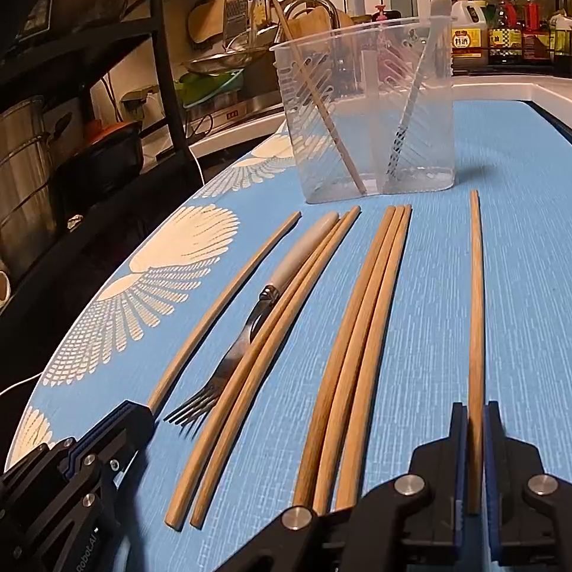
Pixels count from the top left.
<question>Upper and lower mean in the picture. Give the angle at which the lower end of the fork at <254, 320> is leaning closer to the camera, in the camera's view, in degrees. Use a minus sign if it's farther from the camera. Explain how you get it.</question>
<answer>Ends: lower <189, 438>; upper <334, 210>
Axis, upper to lower (right, down, forward): [-0.47, 0.66, -0.59]
Result: 34</answer>
